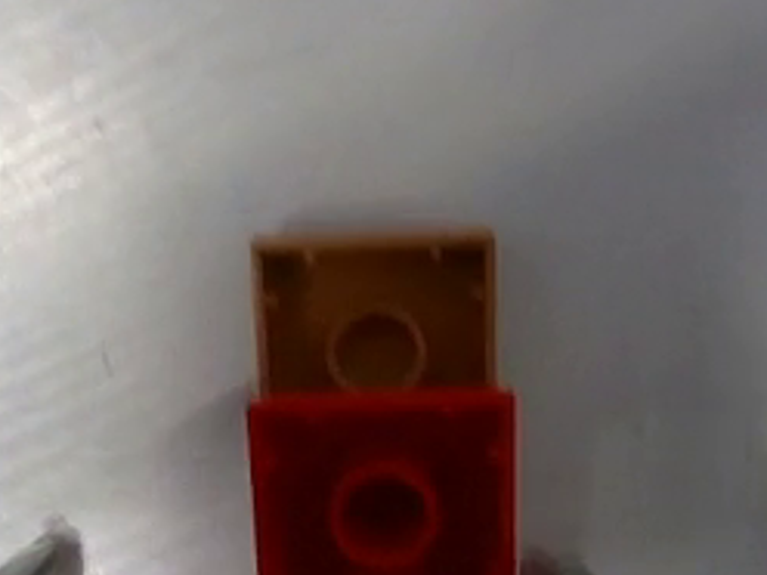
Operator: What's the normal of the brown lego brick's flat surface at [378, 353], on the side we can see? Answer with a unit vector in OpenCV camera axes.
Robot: [0.05, 0.05, -1.00]
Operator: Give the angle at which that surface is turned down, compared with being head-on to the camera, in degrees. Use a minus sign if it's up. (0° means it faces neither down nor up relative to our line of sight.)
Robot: 6
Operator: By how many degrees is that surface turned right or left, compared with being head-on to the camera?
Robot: 3° right
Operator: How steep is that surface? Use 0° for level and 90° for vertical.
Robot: 7°
